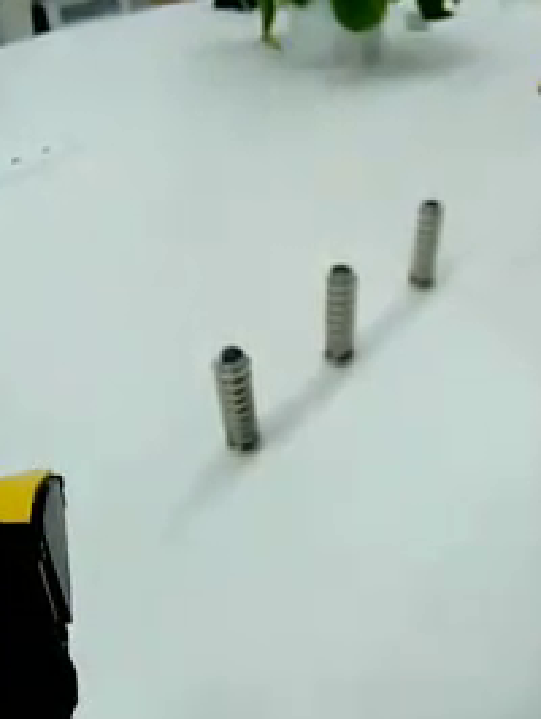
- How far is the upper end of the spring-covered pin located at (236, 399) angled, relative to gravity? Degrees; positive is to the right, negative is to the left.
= 1
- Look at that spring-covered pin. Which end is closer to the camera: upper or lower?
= Upper
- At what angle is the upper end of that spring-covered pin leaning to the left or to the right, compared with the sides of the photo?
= Left by 8 deg
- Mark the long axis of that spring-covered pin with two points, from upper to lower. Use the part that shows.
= (229, 346) and (244, 451)
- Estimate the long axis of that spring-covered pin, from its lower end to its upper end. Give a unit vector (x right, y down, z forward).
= [-0.04, -0.72, -0.70]
